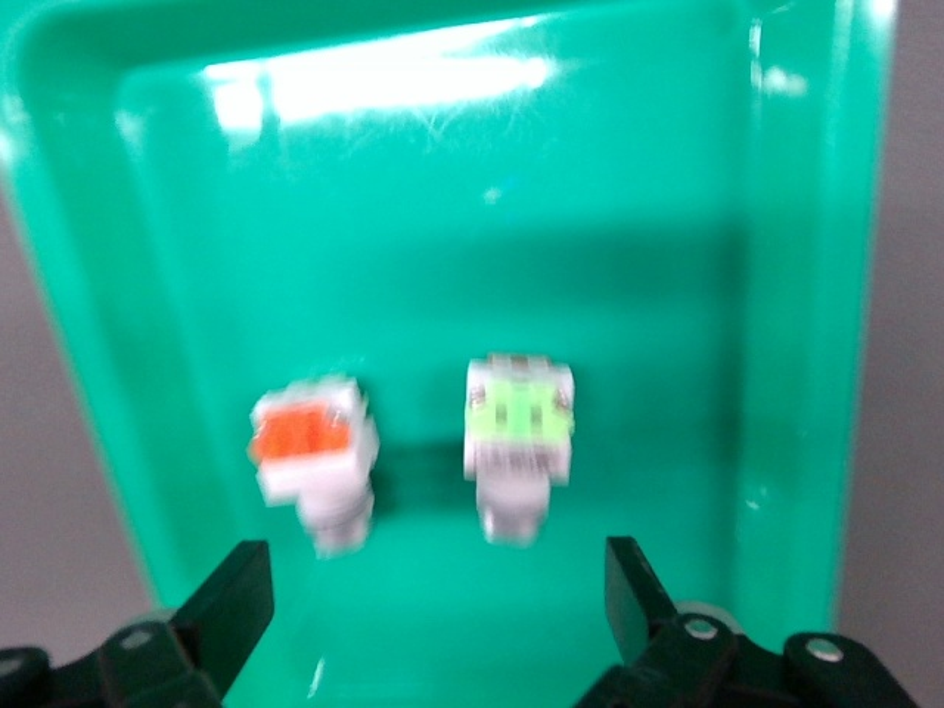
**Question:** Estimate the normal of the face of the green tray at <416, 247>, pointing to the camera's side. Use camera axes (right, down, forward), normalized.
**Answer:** [-0.08, 0.32, -0.94]

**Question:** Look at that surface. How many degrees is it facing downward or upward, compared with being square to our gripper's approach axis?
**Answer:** 14 degrees downward

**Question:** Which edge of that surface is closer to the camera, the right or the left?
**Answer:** The right edge

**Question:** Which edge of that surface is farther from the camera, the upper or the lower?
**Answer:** The lower edge

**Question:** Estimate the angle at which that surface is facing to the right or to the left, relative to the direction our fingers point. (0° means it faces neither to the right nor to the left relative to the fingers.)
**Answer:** 4 degrees to the left

